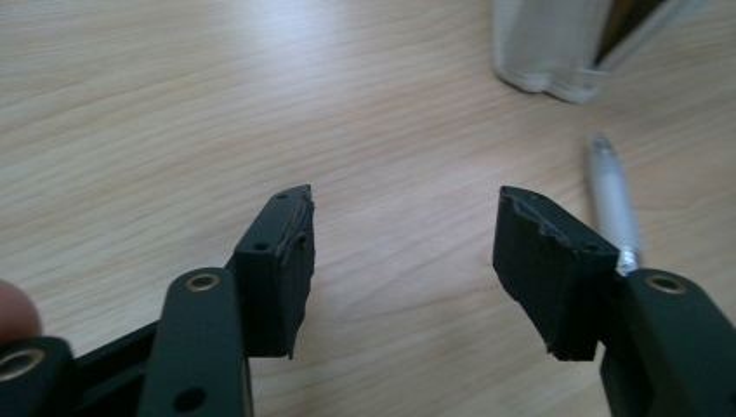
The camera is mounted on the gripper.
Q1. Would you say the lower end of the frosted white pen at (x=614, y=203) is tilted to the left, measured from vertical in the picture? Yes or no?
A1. No

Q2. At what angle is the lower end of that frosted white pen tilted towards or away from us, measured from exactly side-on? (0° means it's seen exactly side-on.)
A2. 31 degrees towards

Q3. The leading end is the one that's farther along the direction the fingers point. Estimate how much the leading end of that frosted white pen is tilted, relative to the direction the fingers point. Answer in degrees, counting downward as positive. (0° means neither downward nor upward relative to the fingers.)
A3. -41

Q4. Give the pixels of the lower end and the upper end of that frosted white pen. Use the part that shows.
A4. (x=634, y=274) and (x=595, y=135)

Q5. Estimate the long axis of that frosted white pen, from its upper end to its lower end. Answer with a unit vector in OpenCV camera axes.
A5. (-0.10, 0.85, -0.52)

